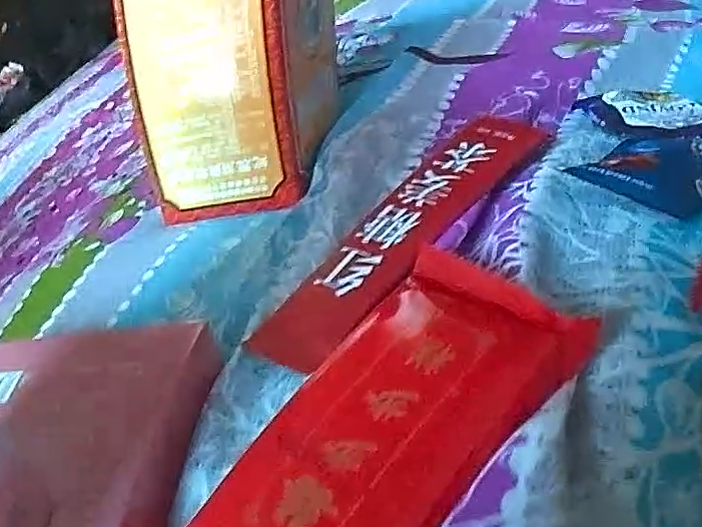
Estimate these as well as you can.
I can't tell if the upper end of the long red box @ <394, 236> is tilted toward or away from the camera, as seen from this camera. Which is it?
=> Away
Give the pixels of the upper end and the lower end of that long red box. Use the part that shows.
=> <530, 111> and <273, 376>
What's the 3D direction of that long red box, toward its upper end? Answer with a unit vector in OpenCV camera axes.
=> (0.61, -0.63, 0.48)
